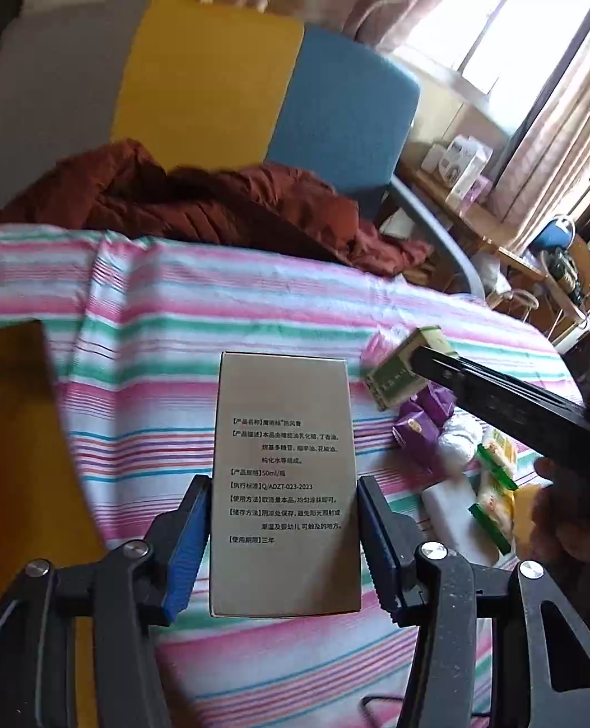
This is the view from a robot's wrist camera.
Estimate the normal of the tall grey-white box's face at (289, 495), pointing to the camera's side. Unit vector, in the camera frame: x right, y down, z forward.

x=0.14, y=-0.50, z=-0.85

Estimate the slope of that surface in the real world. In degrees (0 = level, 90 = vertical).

16 degrees

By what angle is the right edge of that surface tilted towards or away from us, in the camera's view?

Away by 7 degrees

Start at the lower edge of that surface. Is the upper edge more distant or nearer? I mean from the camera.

More distant

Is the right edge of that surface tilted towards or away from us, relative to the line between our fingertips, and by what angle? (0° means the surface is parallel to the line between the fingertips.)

Away by 5 degrees

